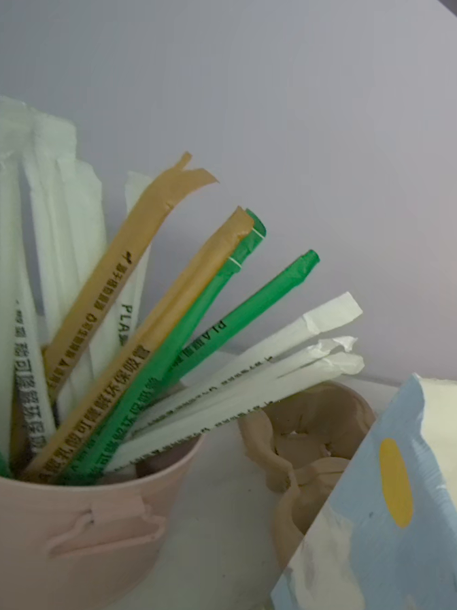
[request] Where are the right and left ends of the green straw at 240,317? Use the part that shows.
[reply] 318,255 and 151,389
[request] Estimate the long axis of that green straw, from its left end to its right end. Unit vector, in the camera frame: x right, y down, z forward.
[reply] x=0.66, y=-0.64, z=-0.39
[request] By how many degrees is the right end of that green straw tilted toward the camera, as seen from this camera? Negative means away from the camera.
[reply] 24
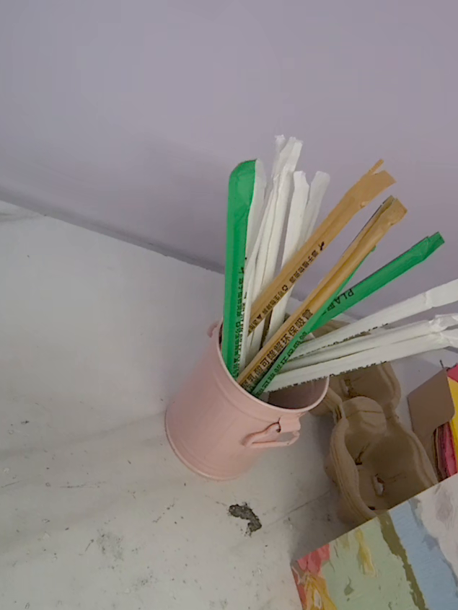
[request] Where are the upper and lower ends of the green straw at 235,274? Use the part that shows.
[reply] 241,159 and 230,377
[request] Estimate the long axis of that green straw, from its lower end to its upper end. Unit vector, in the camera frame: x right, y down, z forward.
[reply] x=0.03, y=-0.83, z=-0.56
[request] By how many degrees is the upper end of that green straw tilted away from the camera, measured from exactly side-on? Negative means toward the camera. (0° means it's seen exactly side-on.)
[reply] -32
